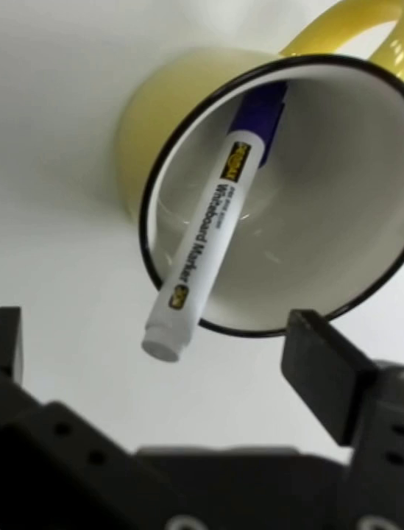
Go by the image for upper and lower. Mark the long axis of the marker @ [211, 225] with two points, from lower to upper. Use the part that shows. [155, 357] and [273, 79]
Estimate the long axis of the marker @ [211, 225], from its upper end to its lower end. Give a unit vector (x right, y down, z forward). [-0.32, 0.79, -0.53]
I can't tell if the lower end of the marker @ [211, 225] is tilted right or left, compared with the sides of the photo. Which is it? left
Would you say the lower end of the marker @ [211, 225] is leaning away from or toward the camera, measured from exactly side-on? toward the camera
